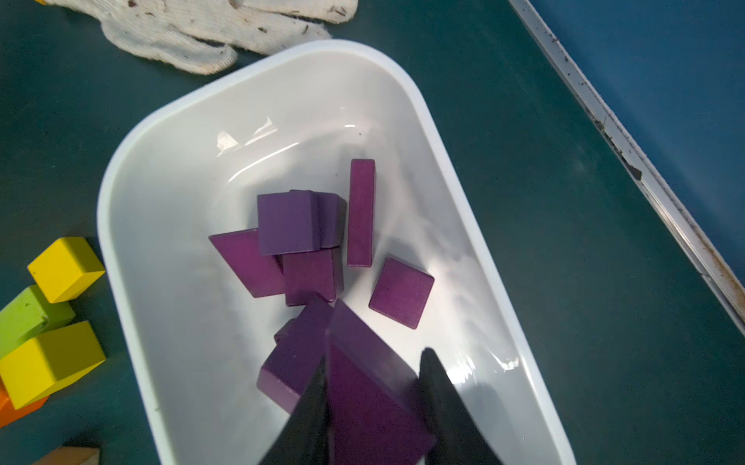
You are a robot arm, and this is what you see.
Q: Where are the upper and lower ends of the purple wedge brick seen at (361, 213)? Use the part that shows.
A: (362, 159) and (360, 267)
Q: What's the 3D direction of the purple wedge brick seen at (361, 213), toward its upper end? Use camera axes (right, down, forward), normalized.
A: x=0.01, y=-1.00, z=0.02
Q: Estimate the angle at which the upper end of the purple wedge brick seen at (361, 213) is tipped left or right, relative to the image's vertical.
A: Right by 1 deg.
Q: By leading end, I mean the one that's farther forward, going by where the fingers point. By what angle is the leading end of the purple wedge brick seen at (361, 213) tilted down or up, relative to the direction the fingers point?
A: Up by 60 deg.
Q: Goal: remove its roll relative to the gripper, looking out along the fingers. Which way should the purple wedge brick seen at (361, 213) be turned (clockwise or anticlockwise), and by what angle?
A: 0 deg.
